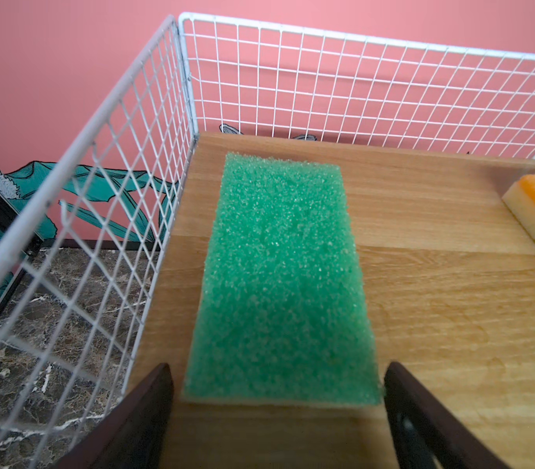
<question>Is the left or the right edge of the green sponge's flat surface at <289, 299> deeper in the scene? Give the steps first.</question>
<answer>Normal (right, down, forward): [0.08, -0.60, -0.80]
Result: right</answer>
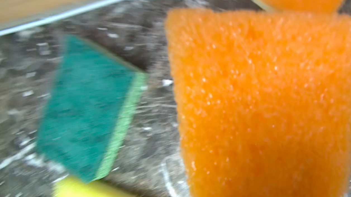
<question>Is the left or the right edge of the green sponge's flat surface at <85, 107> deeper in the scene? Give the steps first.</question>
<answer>Normal (right, down, forward): [-0.51, 0.04, -0.86]
Result: left</answer>
